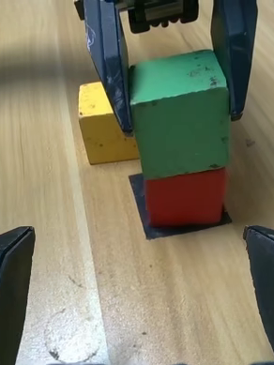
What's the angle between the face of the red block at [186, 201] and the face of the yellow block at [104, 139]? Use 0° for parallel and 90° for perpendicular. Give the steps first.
Normal (right, down, forward): x=0.02, y=0.67, z=-0.74
Other normal: x=0.09, y=0.67, z=-0.74
Result: 4 degrees
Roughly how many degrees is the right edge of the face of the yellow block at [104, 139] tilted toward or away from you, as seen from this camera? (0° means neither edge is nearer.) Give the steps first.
Normal (right, down, forward): x=0.09, y=0.67, z=-0.74
Result: away by 2 degrees
